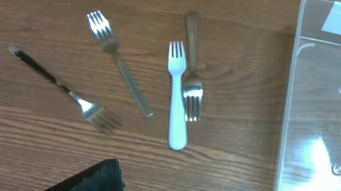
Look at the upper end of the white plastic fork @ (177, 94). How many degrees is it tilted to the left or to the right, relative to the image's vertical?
0 degrees

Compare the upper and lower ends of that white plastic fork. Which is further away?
upper

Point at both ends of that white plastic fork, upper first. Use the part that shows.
(176, 41) and (177, 149)

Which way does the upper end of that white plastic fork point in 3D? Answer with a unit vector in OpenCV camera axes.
x=-0.01, y=-0.89, z=0.45

